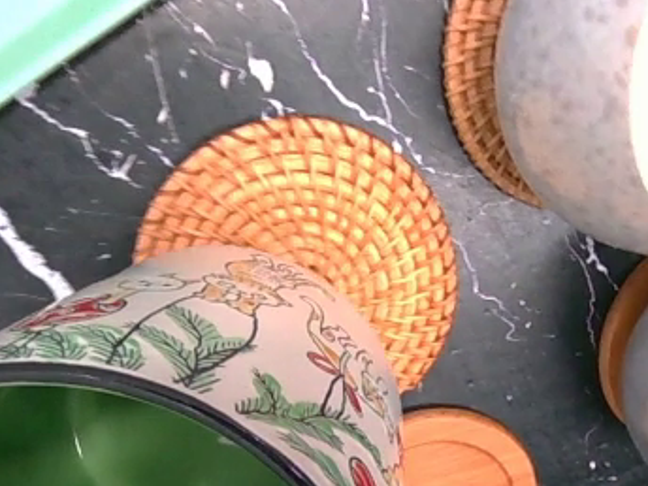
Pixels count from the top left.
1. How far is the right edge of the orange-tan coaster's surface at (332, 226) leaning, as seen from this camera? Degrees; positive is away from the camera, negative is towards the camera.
8
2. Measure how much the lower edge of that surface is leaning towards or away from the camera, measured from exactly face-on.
12° away
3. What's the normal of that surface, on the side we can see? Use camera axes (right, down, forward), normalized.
x=0.13, y=0.22, z=-0.97
